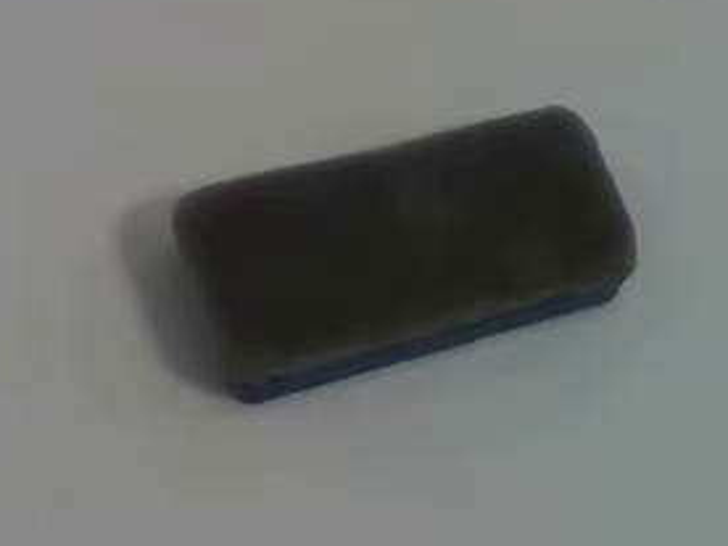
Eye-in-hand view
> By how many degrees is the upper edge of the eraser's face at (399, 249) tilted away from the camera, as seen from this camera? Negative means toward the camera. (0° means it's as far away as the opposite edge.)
25
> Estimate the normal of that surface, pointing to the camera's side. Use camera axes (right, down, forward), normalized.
x=0.09, y=-0.40, z=-0.91
